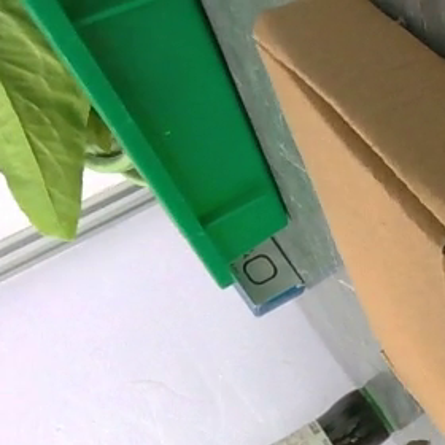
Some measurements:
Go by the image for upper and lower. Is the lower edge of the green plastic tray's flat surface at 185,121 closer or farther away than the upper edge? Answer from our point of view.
farther away

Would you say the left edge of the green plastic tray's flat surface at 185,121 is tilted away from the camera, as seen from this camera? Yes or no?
no

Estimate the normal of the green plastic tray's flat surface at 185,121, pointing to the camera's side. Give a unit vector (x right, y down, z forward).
x=0.58, y=0.50, z=-0.65

